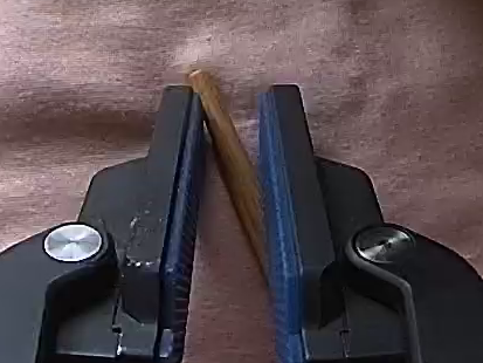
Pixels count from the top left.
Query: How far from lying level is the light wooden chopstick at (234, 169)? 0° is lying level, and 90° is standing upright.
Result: 0 deg.
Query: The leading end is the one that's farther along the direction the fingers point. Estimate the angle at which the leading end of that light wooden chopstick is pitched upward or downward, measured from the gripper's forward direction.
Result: Up by 43 deg.
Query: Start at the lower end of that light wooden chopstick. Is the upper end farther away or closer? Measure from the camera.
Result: Farther away.
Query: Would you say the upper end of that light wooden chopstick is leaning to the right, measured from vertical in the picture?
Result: No.
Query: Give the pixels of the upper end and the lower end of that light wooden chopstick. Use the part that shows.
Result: (202, 65) and (267, 272)
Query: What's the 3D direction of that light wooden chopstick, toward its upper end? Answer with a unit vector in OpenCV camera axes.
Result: x=-0.29, y=-0.94, z=0.18
